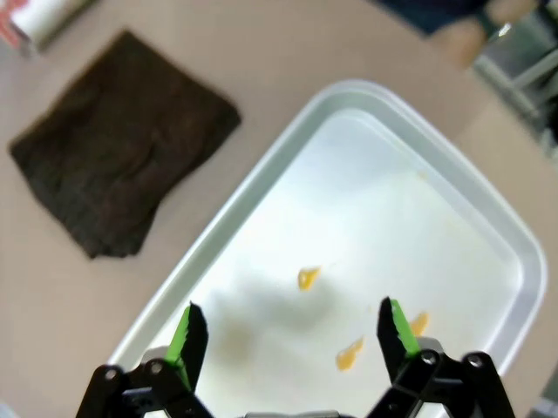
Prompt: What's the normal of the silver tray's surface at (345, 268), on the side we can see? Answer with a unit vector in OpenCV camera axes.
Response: (0.11, -0.14, -0.98)

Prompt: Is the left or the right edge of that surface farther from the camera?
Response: Right.

